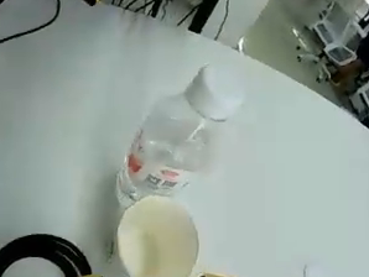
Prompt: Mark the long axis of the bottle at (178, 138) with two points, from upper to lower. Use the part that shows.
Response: (233, 71) and (121, 205)

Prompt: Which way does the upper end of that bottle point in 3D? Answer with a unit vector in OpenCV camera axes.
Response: (0.52, -0.61, -0.59)

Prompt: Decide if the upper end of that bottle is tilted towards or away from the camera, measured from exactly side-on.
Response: Towards the camera

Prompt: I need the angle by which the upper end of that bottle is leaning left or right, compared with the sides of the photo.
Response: Right by 40 degrees

